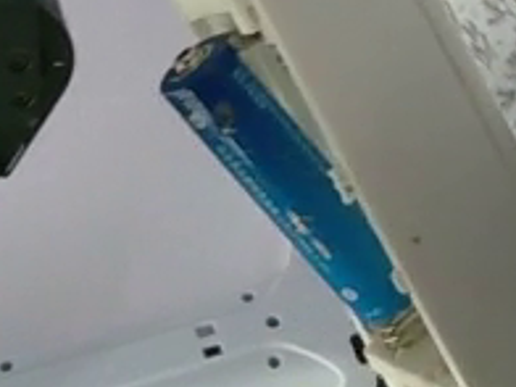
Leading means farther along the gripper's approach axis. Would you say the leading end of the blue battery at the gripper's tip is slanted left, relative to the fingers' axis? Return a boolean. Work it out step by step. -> Ends: upper (188, 49); lower (402, 326)
Axis, lower to upper (right, down, forward): x=-0.60, y=-0.76, z=-0.23
Fingers: x=0.00, y=-0.88, z=0.47
Result: True
